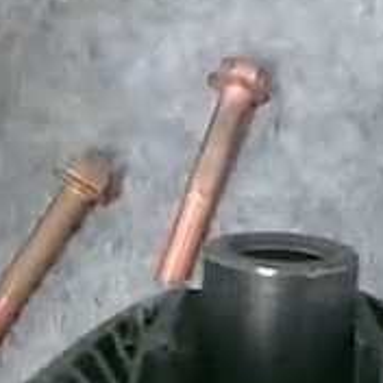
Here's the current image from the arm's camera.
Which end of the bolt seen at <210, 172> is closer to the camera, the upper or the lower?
the lower end
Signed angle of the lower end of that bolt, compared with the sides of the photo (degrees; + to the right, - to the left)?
-20
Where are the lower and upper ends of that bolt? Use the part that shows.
<169, 284> and <251, 62>
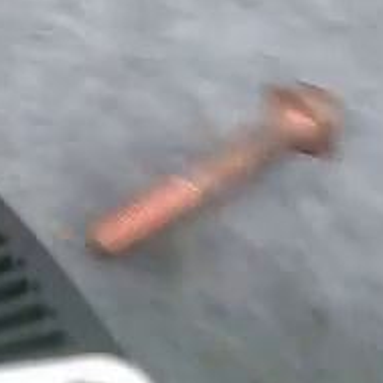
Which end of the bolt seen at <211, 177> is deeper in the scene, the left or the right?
the right end
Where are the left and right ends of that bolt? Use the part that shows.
<93, 249> and <338, 101>
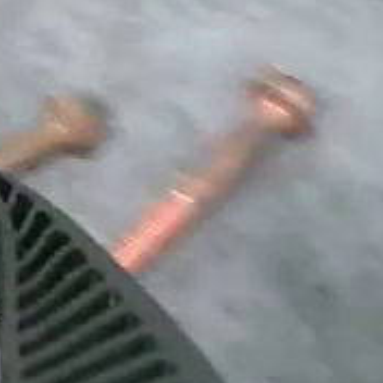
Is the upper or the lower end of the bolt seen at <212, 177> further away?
the upper end
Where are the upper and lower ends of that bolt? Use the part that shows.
<303, 85> and <123, 267>
